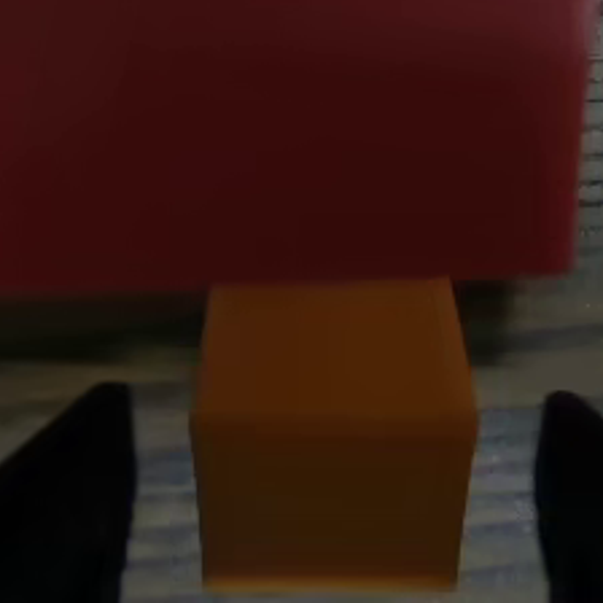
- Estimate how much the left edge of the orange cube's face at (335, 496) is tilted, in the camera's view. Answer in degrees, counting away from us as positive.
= 0
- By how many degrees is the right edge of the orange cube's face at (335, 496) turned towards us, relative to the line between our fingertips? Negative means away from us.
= -3
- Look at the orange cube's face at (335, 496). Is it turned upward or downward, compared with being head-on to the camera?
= Down.
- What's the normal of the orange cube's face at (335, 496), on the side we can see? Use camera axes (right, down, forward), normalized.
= (-0.03, 0.56, -0.82)
